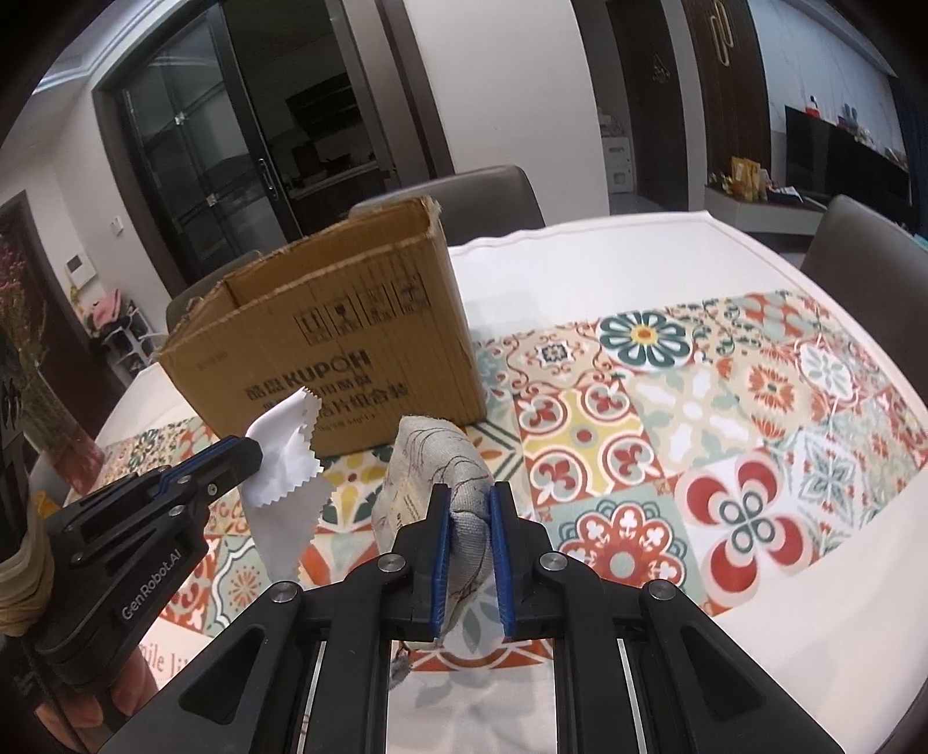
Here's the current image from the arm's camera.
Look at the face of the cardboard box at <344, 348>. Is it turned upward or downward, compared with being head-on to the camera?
down
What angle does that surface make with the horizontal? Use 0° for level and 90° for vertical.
90°
